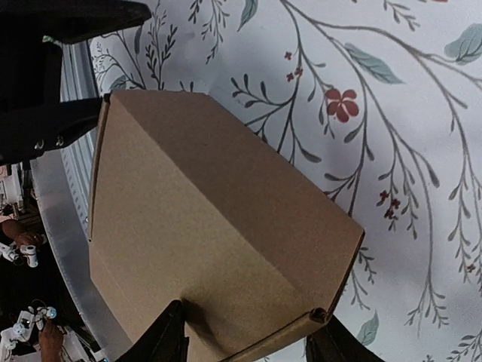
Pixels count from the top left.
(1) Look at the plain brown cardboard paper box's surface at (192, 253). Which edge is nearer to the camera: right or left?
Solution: Right.
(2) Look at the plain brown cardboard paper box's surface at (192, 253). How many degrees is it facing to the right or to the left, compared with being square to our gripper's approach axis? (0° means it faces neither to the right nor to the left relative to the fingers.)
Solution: Left by 33°.
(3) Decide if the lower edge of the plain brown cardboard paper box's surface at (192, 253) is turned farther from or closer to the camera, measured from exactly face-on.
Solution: Farther.
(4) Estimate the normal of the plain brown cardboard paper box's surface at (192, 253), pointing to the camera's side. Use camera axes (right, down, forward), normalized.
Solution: x=-0.54, y=0.17, z=-0.82
